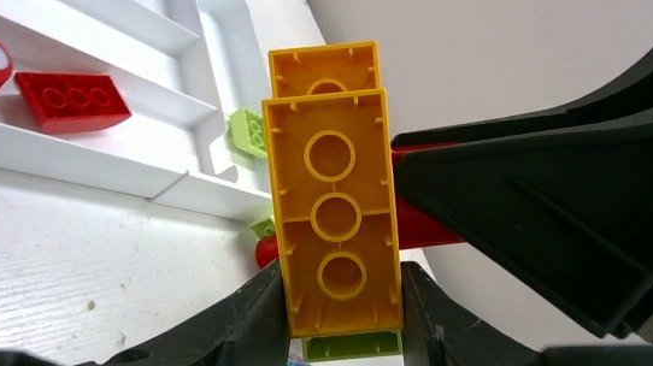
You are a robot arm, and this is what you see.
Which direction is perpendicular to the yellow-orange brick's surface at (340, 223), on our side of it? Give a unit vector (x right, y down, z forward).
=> (-0.11, 0.01, -0.99)
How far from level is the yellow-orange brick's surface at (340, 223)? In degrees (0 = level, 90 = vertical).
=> 71 deg
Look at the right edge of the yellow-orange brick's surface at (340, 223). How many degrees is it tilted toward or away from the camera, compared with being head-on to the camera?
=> 5 deg toward
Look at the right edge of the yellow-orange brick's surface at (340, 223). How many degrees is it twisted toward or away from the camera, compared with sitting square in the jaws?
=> 1 deg toward
